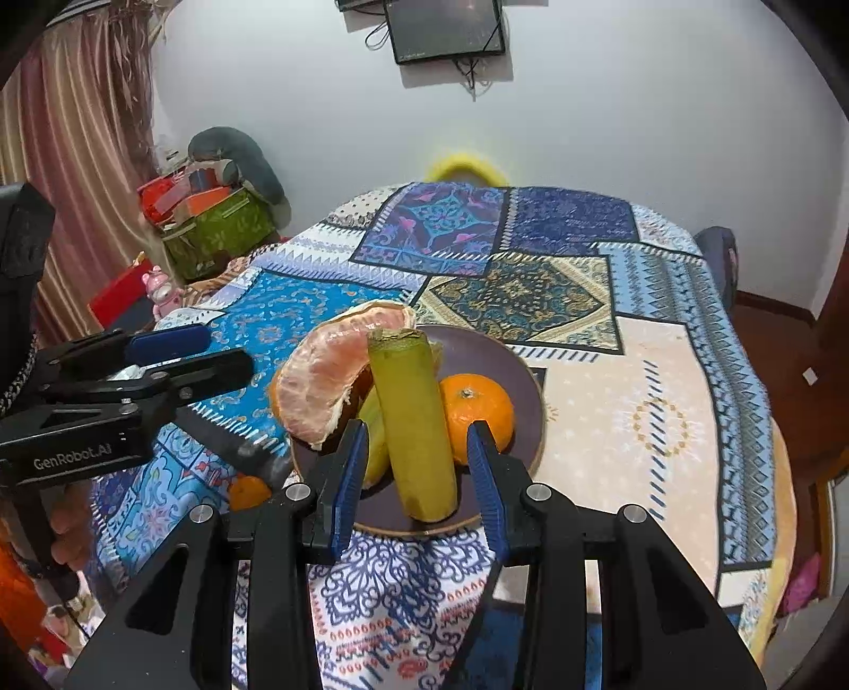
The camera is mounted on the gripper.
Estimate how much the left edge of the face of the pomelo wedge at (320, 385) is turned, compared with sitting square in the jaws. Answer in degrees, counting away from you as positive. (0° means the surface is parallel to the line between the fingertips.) -8
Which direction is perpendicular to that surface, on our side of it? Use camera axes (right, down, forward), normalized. x=0.18, y=-0.10, z=-0.98
